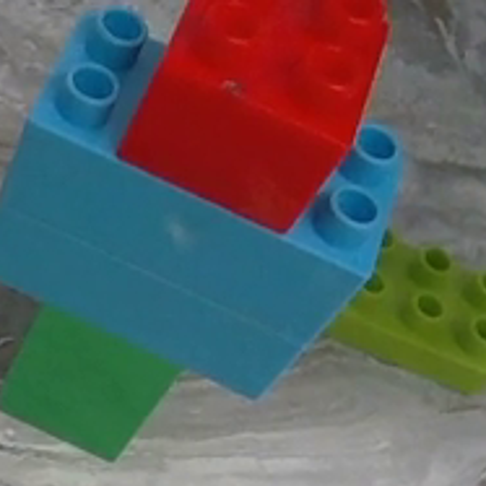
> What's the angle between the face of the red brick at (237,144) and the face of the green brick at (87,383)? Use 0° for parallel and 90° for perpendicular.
1 degree
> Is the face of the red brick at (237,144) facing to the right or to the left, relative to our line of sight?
Left
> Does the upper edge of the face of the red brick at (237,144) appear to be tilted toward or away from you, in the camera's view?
Toward
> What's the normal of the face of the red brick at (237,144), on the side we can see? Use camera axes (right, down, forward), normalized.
(-0.18, 0.61, -0.77)
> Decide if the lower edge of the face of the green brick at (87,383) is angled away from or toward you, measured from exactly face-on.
Away
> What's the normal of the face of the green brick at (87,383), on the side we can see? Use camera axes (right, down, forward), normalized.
(-0.17, 0.62, -0.77)
